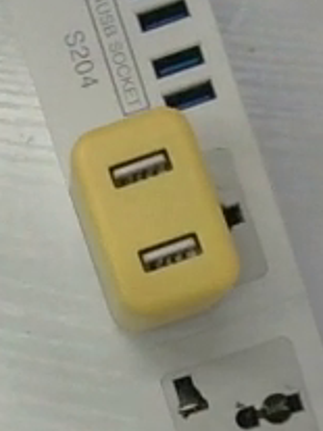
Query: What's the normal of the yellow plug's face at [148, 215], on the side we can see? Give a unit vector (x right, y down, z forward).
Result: [0.07, -0.19, -0.98]
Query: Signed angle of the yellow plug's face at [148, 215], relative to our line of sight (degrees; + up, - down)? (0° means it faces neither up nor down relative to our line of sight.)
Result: 11
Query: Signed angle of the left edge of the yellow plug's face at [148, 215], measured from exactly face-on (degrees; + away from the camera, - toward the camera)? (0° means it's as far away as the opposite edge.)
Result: -3
